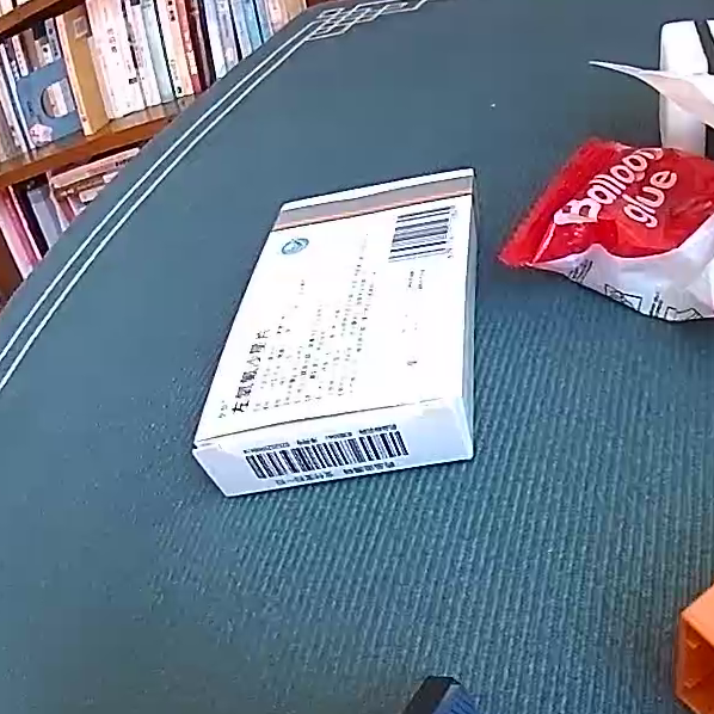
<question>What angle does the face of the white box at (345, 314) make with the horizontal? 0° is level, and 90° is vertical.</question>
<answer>1 deg</answer>
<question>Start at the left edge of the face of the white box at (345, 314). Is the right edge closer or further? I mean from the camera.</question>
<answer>closer</answer>
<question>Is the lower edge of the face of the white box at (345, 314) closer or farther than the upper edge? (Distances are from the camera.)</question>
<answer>closer</answer>
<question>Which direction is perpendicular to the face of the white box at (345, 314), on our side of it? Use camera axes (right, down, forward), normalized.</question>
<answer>(-0.28, -0.74, -0.61)</answer>
